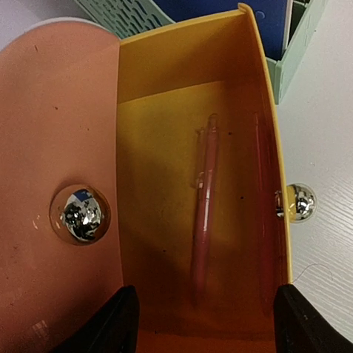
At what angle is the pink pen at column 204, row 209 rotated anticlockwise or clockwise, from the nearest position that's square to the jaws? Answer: Clockwise by 7 degrees
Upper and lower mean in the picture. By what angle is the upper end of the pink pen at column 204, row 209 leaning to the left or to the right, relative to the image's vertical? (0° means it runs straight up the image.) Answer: Right by 6 degrees
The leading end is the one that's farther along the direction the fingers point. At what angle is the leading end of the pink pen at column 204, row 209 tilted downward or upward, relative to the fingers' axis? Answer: Up by 60 degrees
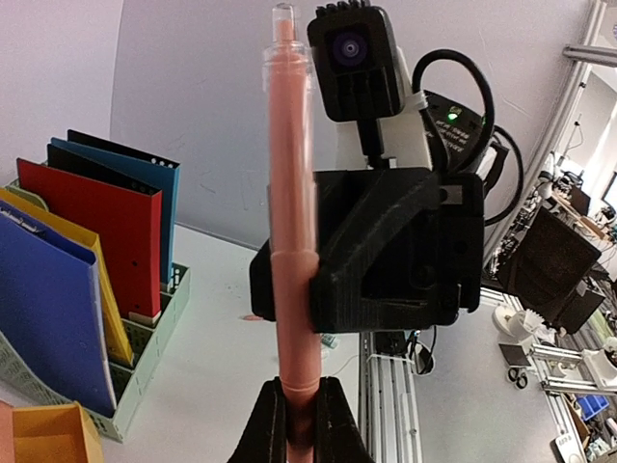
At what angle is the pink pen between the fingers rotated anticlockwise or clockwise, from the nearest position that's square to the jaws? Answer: Anticlockwise by 2 degrees
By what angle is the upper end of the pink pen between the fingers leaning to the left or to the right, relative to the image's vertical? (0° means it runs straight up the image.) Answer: Left by 2 degrees
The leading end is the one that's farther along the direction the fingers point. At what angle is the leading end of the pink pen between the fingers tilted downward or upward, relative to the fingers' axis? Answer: Up by 75 degrees
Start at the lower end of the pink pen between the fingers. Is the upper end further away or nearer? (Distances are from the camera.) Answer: Nearer
